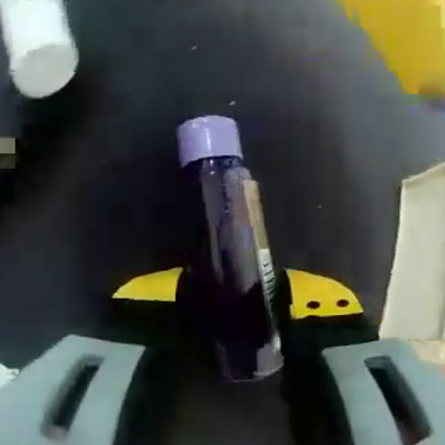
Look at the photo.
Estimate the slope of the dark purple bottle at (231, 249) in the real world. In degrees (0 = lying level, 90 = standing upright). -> 0 degrees
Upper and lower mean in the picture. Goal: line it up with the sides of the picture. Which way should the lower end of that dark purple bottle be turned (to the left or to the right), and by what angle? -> turn it 8 degrees to the left
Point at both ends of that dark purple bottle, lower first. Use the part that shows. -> (252, 379) and (213, 115)
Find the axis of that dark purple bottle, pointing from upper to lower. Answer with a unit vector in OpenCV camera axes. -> (0.13, 0.99, -0.10)
